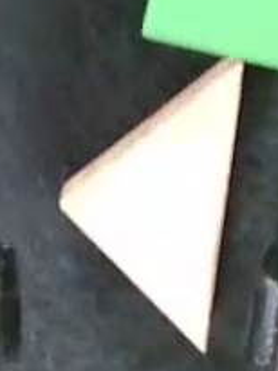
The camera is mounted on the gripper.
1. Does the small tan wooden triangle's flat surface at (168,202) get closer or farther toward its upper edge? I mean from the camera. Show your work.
Normal (right, down, forward): [-0.04, 0.43, -0.90]
Result: closer
